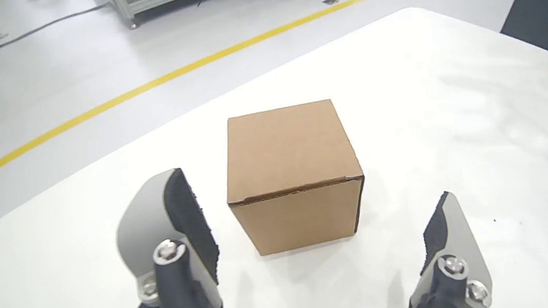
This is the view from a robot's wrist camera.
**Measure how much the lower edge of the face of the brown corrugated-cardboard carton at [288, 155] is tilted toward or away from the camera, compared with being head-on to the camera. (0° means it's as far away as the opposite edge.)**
Toward the camera by 42 degrees.

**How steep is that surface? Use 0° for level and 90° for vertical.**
2 degrees.

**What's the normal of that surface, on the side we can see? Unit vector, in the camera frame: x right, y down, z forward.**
x=-0.18, y=-0.66, z=-0.73

